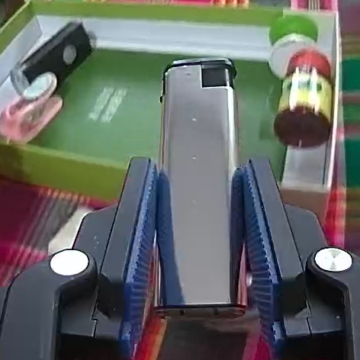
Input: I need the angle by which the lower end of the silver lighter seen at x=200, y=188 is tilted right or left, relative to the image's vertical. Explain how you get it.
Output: Ends: lower x=196, y=317; upper x=203, y=59
Result: left by 2°
